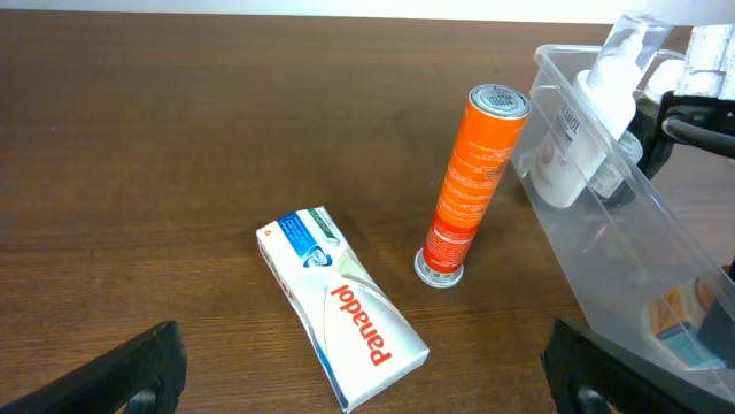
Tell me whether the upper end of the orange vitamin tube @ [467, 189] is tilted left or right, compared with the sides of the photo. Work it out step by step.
Ends: upper [506, 86]; lower [430, 285]
Result: right
